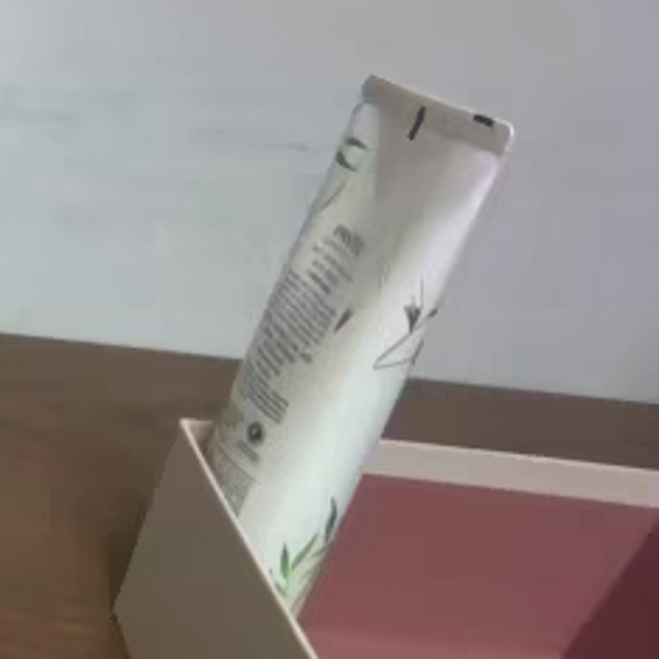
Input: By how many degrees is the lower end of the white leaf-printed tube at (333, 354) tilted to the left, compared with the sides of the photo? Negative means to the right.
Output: 23
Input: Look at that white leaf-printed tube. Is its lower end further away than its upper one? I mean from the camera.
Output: yes
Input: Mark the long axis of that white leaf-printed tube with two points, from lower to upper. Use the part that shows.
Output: (236, 586) and (444, 87)
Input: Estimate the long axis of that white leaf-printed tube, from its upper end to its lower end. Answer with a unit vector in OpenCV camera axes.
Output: (-0.31, 0.93, 0.21)
